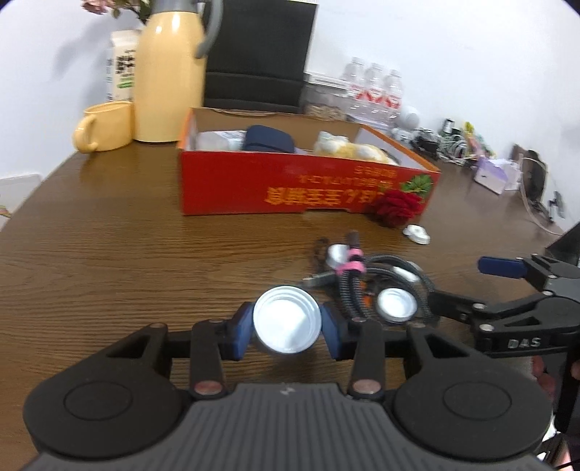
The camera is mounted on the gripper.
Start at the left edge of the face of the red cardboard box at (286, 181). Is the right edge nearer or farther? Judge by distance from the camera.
Farther
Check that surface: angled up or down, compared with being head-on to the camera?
Down
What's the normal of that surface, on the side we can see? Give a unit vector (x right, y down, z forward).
[0.27, 0.65, -0.71]
